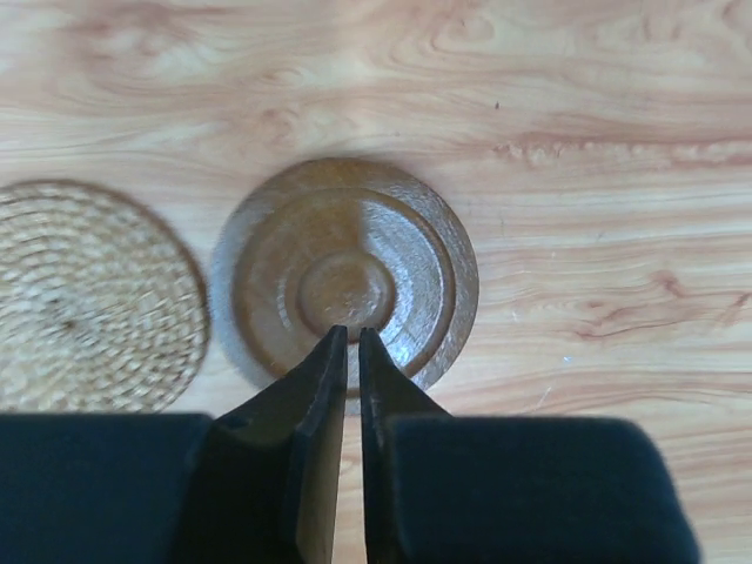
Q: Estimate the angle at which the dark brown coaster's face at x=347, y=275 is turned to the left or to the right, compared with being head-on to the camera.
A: right by 1 deg
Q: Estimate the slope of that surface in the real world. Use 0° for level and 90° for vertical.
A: 3 deg
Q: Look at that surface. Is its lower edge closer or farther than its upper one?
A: farther
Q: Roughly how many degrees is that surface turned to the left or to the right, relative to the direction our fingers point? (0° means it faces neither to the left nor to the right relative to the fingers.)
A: right by 5 deg
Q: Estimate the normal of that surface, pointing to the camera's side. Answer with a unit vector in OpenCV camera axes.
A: (0.08, 0.23, -0.97)
